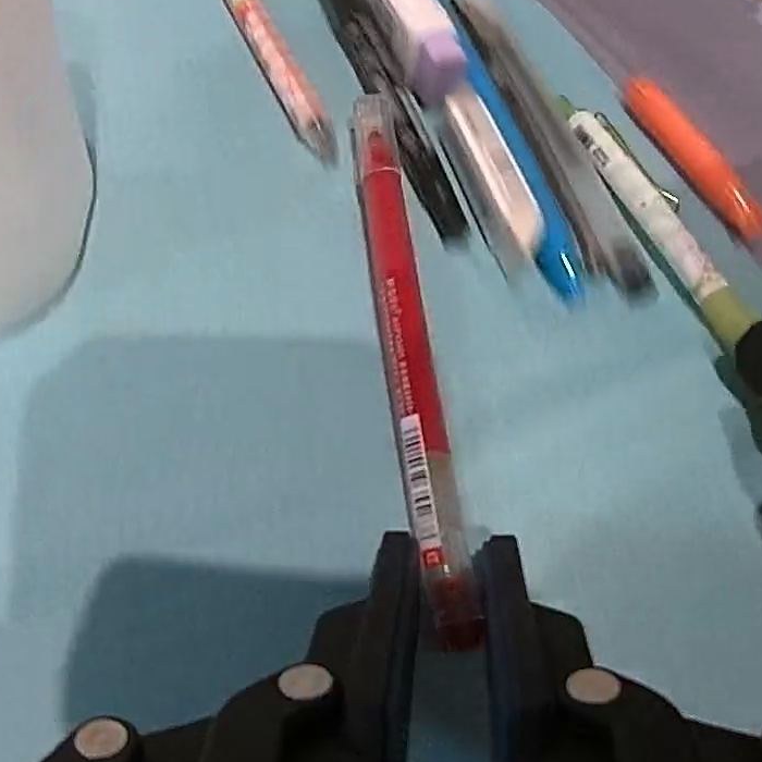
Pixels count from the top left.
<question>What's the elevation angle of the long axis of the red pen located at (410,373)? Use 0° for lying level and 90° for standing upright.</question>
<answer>1°</answer>
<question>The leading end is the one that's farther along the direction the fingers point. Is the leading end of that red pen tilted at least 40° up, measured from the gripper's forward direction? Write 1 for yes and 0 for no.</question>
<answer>1</answer>
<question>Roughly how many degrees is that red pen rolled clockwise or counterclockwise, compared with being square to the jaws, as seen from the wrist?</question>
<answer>counterclockwise by 14°</answer>
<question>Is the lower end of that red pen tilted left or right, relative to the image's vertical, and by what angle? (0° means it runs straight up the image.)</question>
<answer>right by 10°</answer>
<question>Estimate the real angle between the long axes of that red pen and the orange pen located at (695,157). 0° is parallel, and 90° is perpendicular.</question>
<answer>18°</answer>
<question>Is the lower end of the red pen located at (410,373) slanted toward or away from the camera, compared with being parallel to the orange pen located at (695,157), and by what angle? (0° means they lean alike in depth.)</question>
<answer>toward the camera by 7°</answer>
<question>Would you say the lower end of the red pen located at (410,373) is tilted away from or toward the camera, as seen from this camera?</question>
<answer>toward the camera</answer>
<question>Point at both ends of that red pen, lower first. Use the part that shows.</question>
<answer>(461,650) and (366,95)</answer>
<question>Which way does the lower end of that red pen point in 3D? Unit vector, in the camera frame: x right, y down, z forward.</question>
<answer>[0.13, 0.89, -0.43]</answer>
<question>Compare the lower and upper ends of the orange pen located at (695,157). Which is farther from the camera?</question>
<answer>the upper end</answer>
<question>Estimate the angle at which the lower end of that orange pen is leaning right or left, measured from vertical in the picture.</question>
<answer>right by 40°</answer>
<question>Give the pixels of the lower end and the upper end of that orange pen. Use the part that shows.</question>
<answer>(758,237) and (629,81)</answer>
